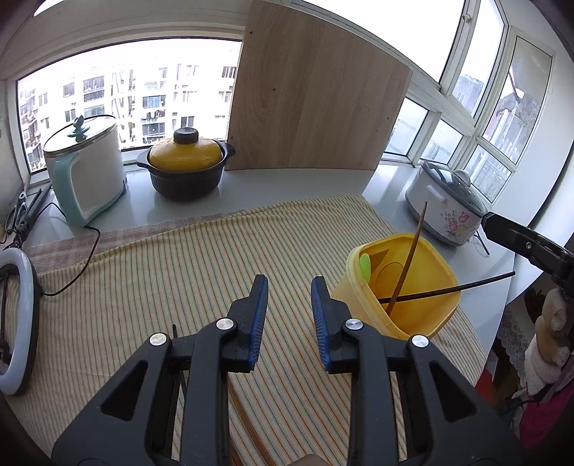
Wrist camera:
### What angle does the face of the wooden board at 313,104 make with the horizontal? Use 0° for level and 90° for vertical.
86°

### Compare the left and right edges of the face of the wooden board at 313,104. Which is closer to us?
left

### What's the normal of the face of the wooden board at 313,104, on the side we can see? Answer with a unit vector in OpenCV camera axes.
[0.45, 0.66, -0.60]

